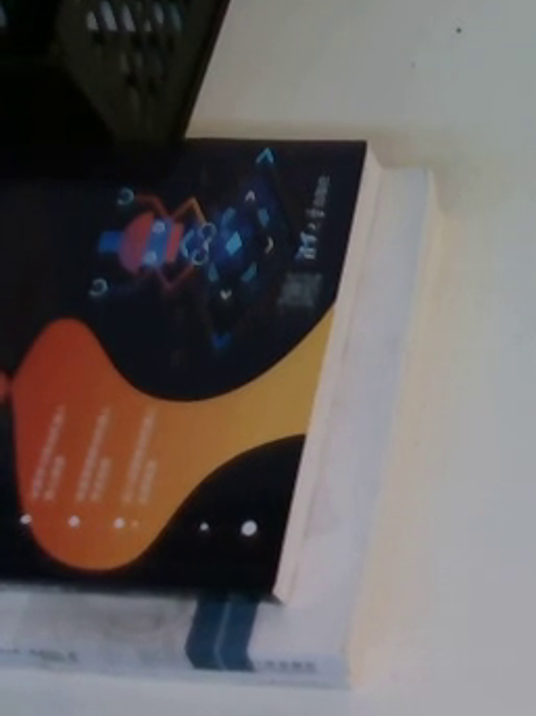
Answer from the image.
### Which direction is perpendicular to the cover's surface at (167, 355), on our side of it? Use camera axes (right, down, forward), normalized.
[-0.28, -0.42, -0.87]

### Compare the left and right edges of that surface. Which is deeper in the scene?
the left edge

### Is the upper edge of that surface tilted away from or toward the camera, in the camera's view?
away from the camera

